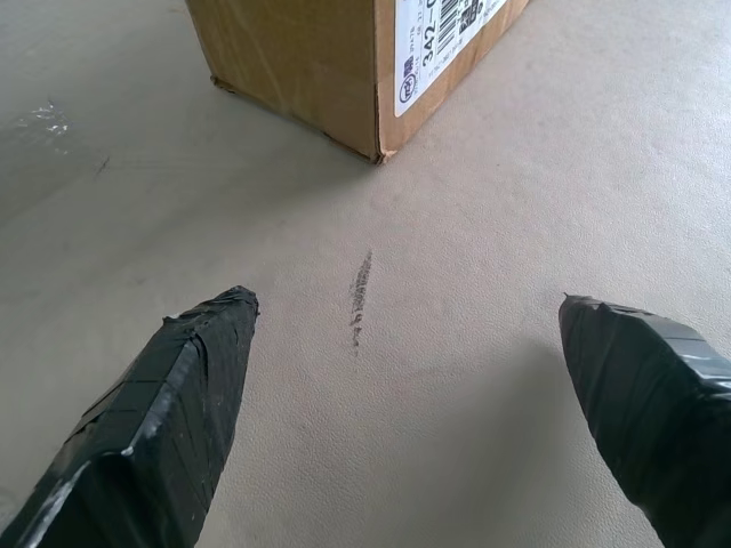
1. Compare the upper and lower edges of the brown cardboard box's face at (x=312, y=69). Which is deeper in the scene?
Lower
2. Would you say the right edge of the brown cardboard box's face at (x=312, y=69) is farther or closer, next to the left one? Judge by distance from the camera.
Closer
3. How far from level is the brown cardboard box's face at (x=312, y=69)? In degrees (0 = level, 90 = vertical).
89°
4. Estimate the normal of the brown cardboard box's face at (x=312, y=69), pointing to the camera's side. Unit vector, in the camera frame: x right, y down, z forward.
[-0.62, 0.68, -0.39]
